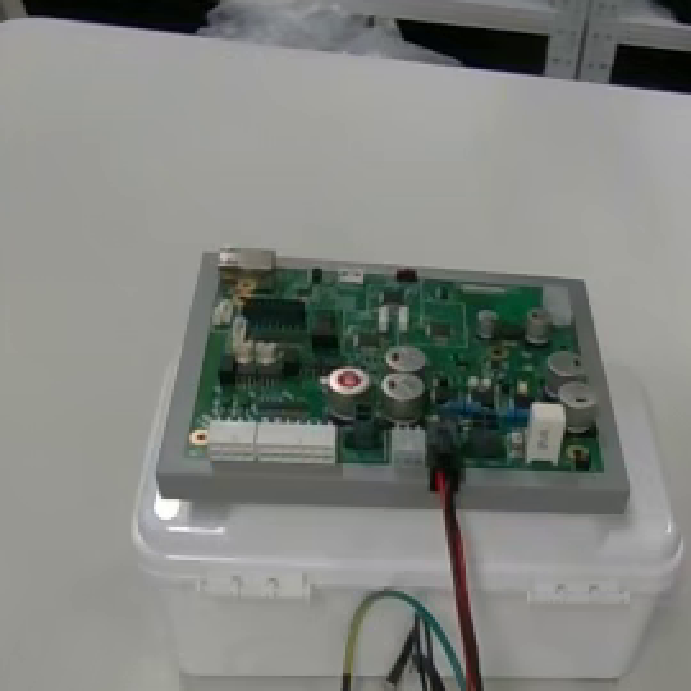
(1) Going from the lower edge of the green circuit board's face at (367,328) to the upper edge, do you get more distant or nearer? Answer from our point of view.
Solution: More distant.
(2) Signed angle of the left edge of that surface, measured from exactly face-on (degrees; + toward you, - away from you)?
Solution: 2
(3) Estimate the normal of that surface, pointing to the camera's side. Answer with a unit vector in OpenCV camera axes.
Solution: x=0.00, y=-0.81, z=-0.58
